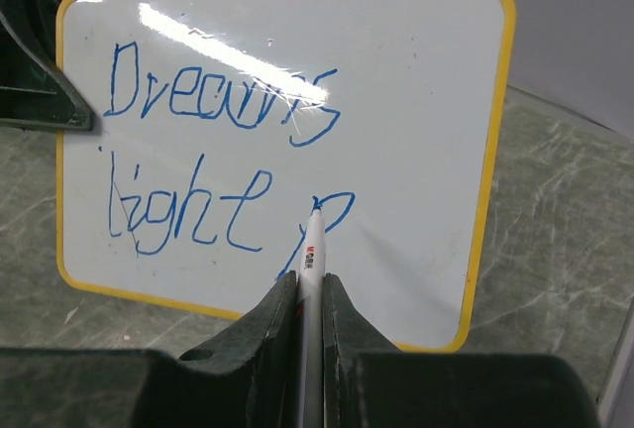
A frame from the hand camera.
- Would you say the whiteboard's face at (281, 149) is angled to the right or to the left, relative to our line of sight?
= To the left.
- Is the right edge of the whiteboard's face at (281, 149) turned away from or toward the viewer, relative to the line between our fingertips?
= Toward the viewer.
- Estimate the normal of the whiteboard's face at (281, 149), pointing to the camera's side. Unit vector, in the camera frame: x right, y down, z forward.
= [-0.24, 0.06, -0.97]
